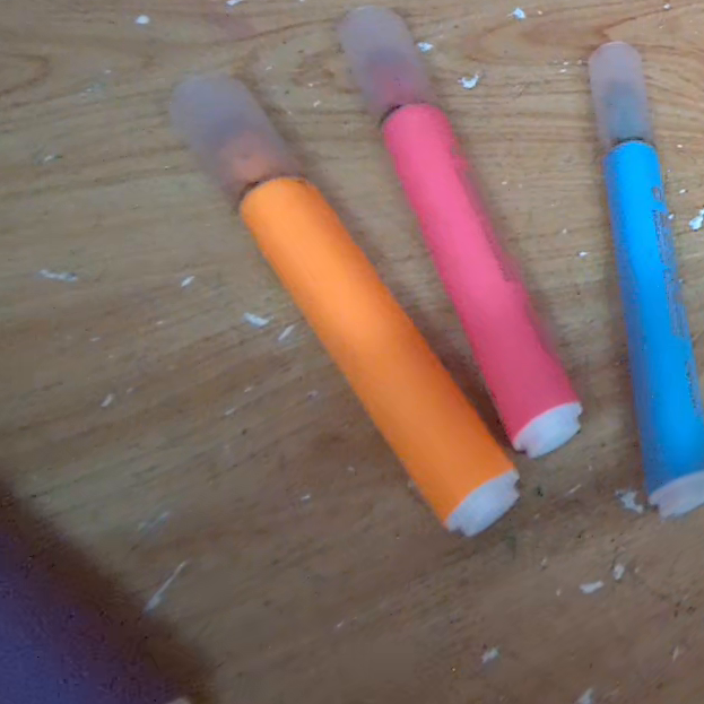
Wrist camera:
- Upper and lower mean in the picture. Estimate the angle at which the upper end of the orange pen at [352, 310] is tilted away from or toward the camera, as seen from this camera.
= away by 29 degrees
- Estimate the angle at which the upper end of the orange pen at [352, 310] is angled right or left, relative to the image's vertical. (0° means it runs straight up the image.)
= left by 34 degrees
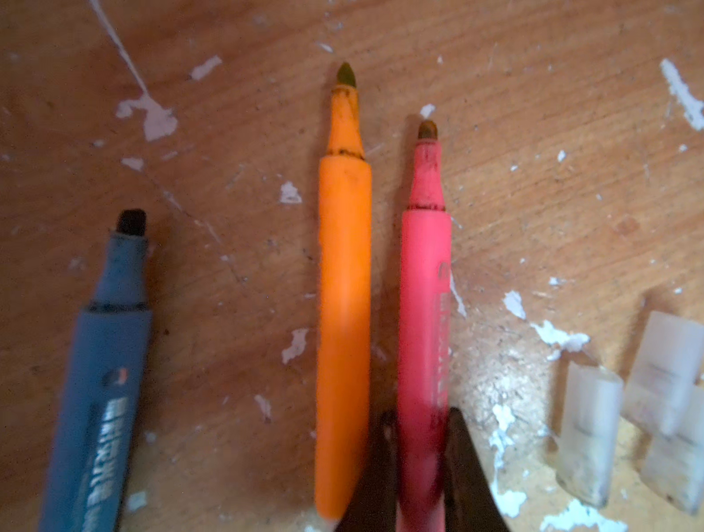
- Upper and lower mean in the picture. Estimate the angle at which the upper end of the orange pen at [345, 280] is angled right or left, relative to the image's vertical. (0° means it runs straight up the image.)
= 0 degrees
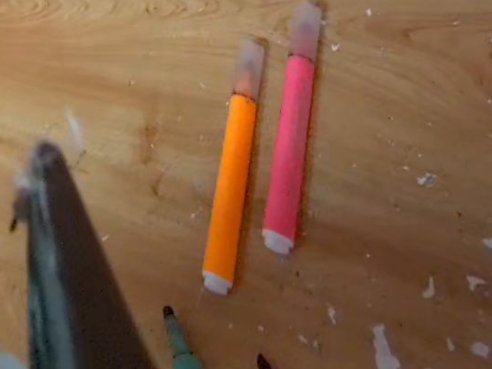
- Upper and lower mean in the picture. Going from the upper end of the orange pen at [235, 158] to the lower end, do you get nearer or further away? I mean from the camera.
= nearer
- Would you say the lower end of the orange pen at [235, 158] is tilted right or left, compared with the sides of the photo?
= left
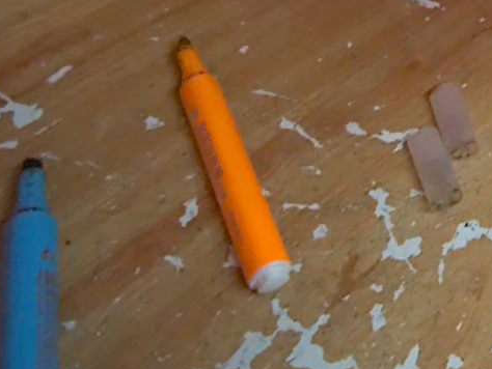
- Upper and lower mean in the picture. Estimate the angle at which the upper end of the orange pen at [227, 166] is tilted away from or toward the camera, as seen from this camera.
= away by 31 degrees
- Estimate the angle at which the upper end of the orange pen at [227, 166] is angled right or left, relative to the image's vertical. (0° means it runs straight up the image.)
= left by 20 degrees
